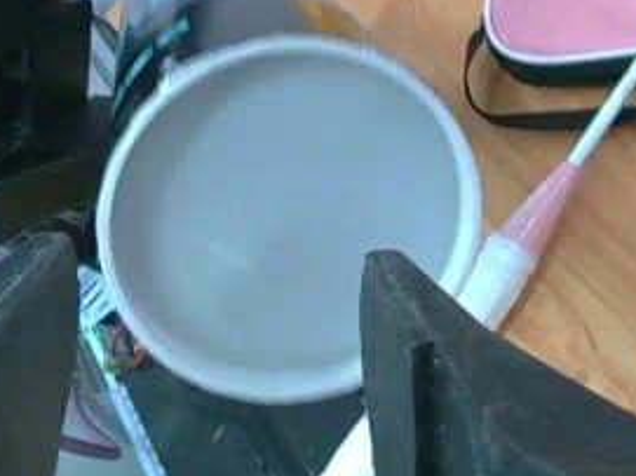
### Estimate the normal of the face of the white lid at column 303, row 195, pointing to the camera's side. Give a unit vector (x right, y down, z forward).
[-0.05, 0.35, -0.94]

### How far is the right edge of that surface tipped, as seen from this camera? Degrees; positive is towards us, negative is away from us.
4

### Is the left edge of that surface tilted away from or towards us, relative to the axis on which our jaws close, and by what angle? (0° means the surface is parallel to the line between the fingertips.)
Away from us by 6 degrees

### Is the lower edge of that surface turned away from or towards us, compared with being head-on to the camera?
Away from us

